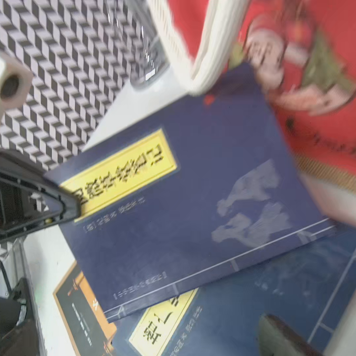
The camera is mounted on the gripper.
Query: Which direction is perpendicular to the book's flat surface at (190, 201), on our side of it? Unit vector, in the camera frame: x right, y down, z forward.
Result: (0.04, -0.06, -1.00)
